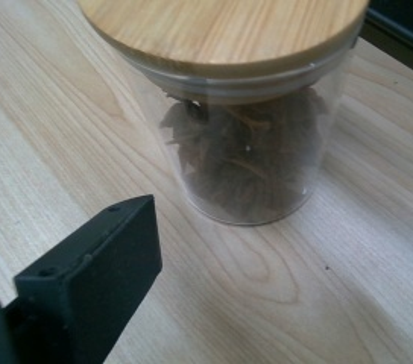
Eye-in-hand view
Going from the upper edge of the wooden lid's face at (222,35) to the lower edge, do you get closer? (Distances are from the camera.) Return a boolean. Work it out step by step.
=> Normal (right, down, forward): (-0.16, -0.44, -0.88)
Result: True
